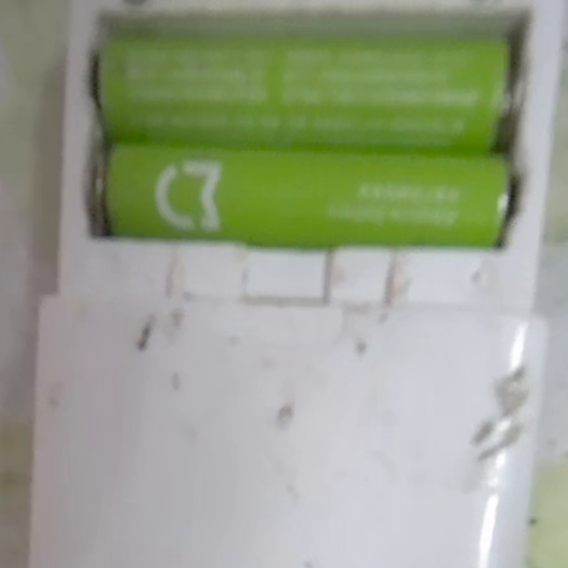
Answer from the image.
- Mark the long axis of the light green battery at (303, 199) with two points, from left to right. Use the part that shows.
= (104, 196) and (509, 202)
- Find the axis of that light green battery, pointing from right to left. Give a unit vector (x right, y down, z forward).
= (-1.00, -0.04, 0.07)
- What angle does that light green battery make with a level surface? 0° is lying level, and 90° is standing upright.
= 3°.
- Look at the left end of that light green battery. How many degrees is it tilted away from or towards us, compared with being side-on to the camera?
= Away from us by 3°.
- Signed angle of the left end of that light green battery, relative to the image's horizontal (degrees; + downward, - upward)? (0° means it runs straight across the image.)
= -1
